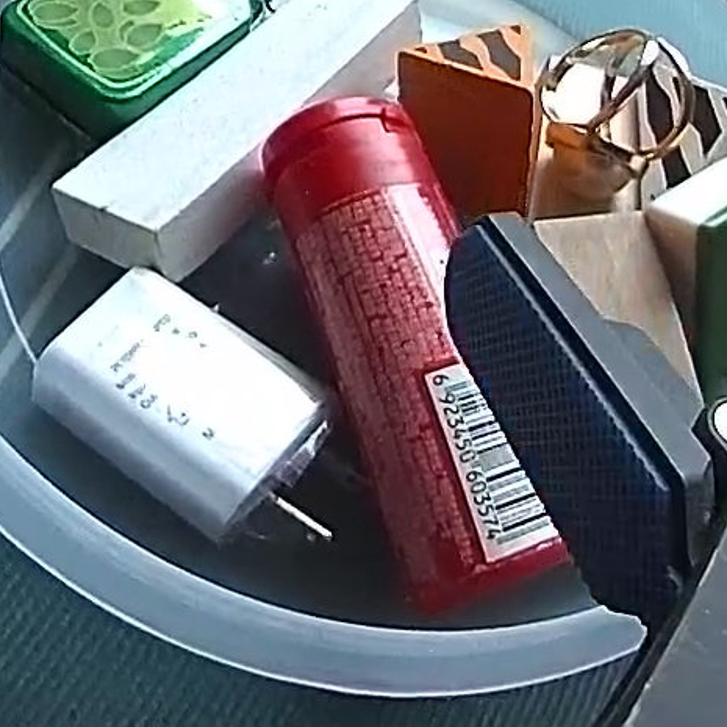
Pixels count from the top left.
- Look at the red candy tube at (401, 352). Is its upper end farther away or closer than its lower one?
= Farther away.
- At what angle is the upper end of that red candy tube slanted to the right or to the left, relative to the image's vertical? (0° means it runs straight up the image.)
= 17 degrees left.
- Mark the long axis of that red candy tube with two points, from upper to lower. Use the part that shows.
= (320, 102) and (469, 602)
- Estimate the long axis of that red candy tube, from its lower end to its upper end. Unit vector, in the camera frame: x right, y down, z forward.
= x=-0.28, y=-0.93, z=0.25
